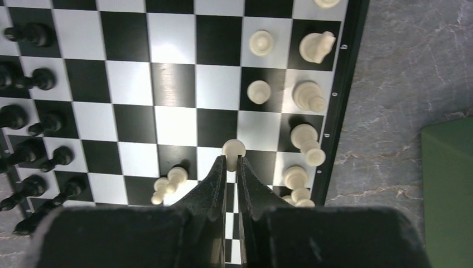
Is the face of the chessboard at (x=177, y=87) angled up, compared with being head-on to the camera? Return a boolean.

False

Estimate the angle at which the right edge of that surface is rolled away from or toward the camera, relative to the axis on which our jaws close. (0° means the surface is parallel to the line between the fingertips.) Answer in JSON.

{"direction": "toward", "degrees": 3}

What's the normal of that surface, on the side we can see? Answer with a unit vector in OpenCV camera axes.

x=-0.05, y=0.37, z=-0.93

